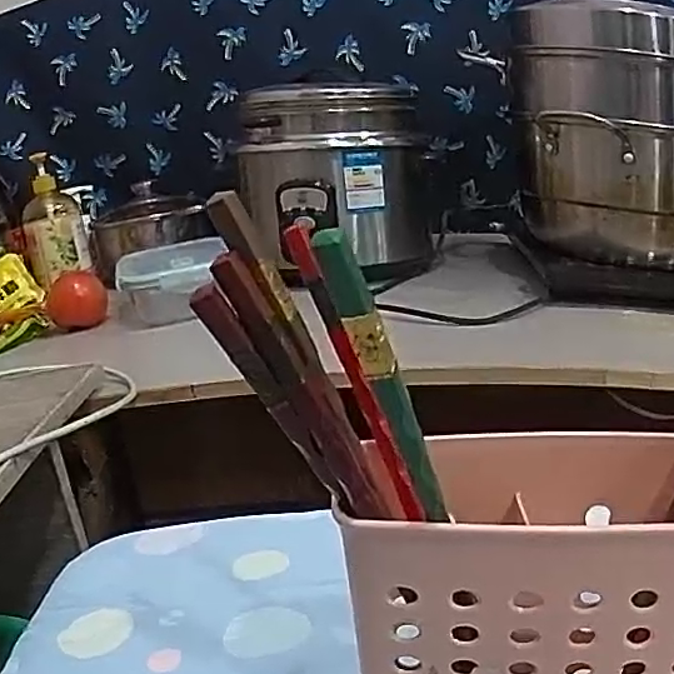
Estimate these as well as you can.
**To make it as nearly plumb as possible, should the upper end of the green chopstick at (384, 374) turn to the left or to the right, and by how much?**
turn it 13° right

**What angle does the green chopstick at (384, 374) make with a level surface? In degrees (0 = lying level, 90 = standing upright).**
67°

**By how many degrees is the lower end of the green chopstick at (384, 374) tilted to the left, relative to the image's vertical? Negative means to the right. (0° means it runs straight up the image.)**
-22

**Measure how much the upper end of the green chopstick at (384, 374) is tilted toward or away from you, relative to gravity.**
20° toward

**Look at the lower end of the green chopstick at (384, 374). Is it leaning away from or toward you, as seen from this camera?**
away

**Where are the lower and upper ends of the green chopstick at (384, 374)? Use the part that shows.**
(440, 523) and (323, 229)

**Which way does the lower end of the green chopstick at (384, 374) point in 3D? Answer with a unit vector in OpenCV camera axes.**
x=0.32, y=0.76, z=0.56

